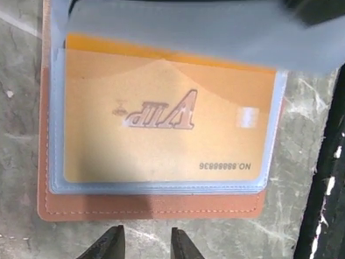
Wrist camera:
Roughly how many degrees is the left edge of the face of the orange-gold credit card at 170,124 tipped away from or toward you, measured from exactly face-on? 20 deg toward
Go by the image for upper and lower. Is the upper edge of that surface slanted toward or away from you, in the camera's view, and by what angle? 10 deg toward
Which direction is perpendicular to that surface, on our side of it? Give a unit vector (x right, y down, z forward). (0.34, 0.18, -0.92)
